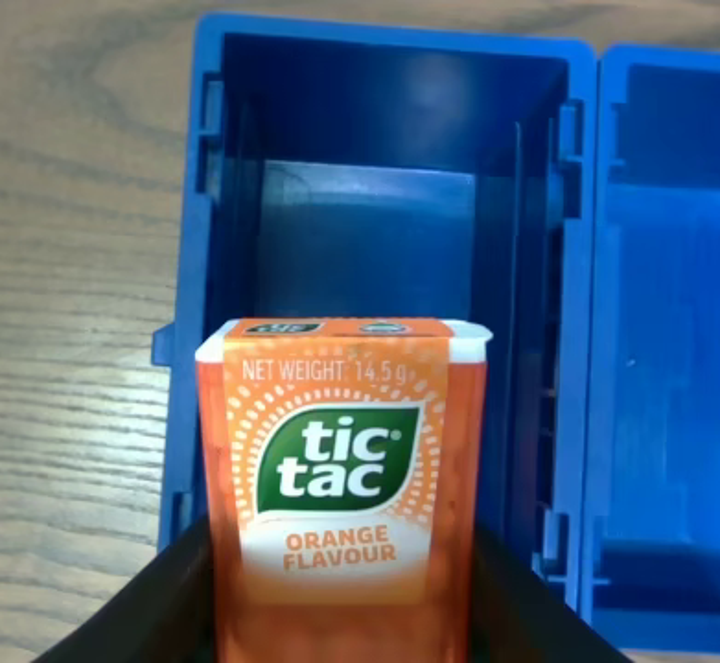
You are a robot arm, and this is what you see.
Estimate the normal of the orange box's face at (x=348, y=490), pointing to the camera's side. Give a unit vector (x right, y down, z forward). (0.06, 0.14, -0.99)
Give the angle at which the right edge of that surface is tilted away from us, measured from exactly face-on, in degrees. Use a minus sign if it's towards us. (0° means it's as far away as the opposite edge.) 2
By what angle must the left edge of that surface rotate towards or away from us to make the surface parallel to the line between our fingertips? turn it 4° away from us
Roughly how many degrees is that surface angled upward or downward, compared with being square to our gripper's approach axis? 19° upward
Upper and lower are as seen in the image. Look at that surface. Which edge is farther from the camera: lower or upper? the lower edge
